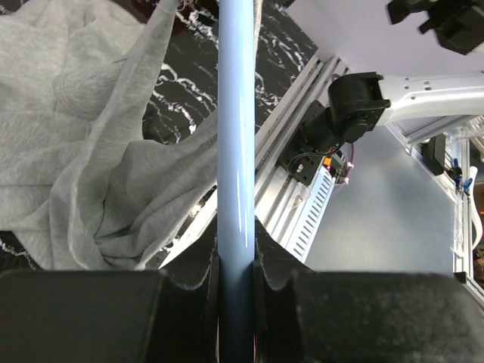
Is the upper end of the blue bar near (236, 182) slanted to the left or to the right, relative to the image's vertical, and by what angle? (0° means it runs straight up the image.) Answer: 0 degrees
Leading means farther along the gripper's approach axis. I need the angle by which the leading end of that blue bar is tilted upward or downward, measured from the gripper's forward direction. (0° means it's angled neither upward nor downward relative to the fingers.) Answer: up by 35 degrees
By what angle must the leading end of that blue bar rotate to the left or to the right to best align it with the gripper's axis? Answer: turn it right by 1 degree
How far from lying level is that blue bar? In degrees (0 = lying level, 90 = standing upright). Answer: 15 degrees
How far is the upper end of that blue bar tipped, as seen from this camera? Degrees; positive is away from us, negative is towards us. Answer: 9
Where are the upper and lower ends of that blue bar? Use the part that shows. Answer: (236, 0) and (236, 362)
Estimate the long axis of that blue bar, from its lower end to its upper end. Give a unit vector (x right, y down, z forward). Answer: (0.00, -0.99, 0.11)
